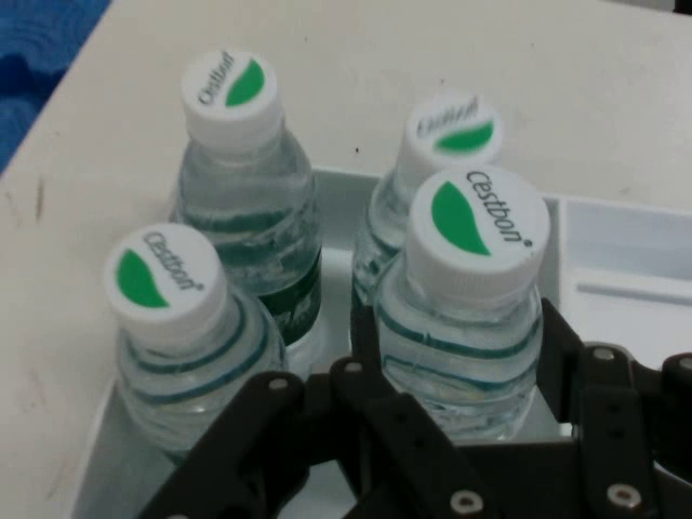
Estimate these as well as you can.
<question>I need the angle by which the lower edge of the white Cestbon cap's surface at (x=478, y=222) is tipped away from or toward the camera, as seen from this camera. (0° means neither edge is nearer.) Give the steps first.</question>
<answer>Normal (right, down, forward): [-0.05, -0.59, -0.81]
Result: 40° toward the camera</answer>
